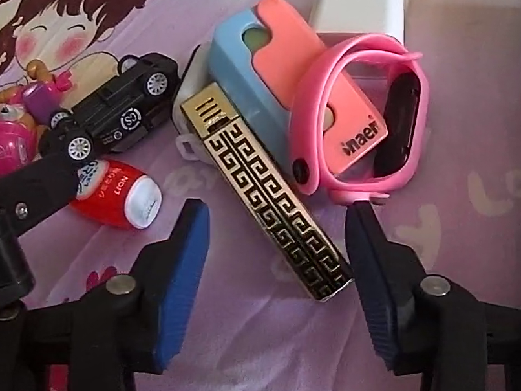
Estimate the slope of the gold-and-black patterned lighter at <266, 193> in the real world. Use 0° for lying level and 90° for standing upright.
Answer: 20 deg
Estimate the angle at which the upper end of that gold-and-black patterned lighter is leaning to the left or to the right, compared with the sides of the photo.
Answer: 36 deg to the left
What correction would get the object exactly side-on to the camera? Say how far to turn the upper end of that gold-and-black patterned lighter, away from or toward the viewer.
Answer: Turn it 8 deg toward the viewer
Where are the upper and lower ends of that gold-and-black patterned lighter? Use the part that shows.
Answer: <196, 93> and <339, 290>
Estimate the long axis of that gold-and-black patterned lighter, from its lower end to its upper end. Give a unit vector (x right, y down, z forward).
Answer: [-0.58, -0.81, 0.13]
